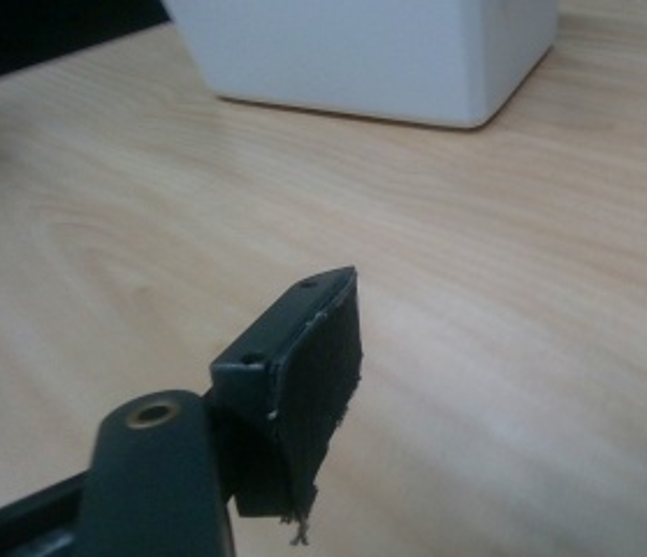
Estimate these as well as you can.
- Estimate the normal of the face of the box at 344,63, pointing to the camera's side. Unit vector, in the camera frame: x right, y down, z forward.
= [-0.55, 0.67, -0.50]
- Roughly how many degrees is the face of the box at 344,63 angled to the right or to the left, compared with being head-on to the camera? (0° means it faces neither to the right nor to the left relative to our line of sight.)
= 37° left.
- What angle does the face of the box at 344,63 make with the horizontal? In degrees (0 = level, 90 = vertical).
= 89°.
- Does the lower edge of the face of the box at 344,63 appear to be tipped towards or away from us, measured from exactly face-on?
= Away.
